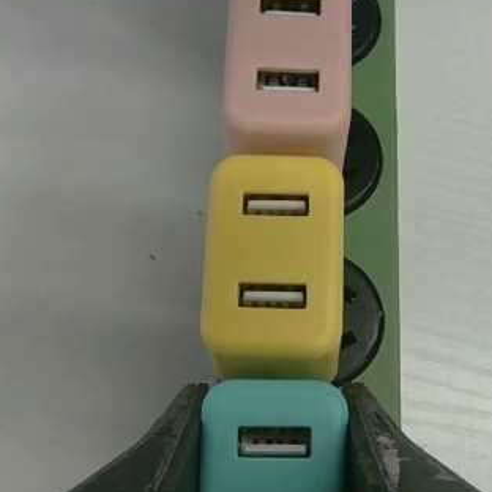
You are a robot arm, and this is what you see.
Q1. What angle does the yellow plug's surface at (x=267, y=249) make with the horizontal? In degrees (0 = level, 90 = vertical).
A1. 2°.

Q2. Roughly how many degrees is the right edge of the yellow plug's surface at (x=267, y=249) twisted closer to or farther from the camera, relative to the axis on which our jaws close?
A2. 0°.

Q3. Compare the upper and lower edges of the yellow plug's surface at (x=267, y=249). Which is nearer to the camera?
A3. Lower.

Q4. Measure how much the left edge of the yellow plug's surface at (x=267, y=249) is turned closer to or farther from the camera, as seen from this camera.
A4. Farther by 1°.

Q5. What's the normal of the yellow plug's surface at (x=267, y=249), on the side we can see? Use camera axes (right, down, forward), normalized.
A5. (-0.05, -0.36, -0.93)

